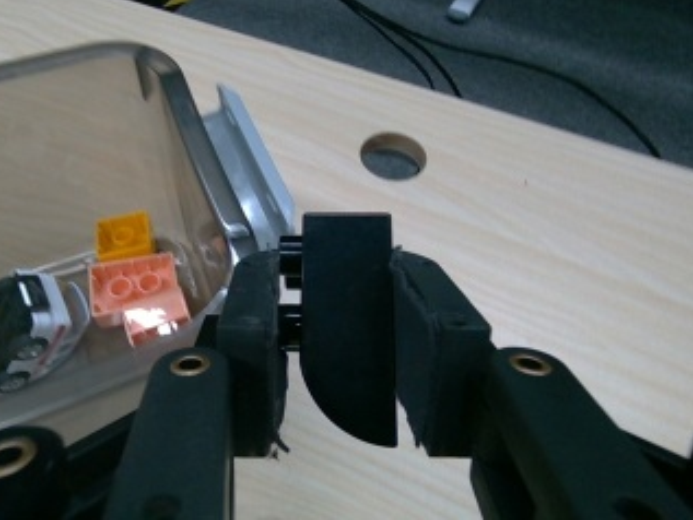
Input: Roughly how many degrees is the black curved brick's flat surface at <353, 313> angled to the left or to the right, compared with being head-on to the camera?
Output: 7° right.
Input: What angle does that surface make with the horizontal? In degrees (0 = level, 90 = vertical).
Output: 23°.
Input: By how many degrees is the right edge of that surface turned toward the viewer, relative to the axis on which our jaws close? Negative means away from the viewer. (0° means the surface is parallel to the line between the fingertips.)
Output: 0
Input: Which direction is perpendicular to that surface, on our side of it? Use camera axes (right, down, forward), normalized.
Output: [0.12, -0.14, -0.98]
